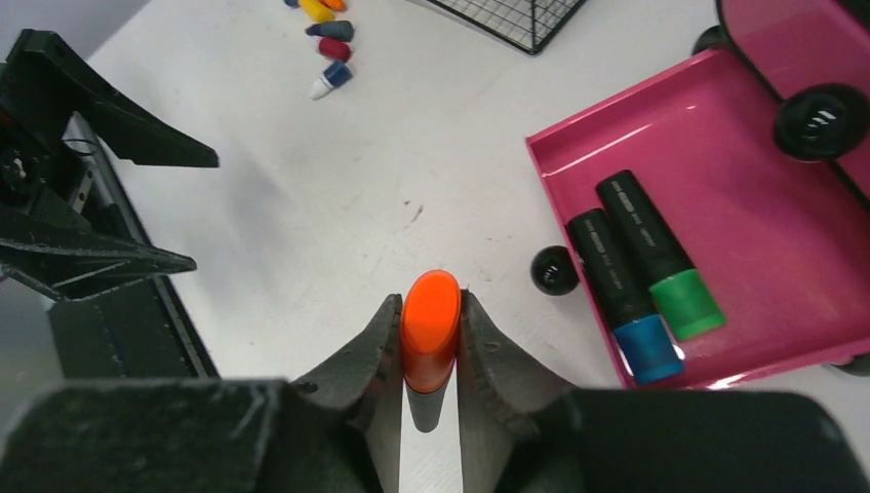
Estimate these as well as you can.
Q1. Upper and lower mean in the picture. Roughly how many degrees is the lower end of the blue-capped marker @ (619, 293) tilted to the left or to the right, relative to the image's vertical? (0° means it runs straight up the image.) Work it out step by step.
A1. Ends: lower (659, 379); upper (581, 214)
Result: right by 25°

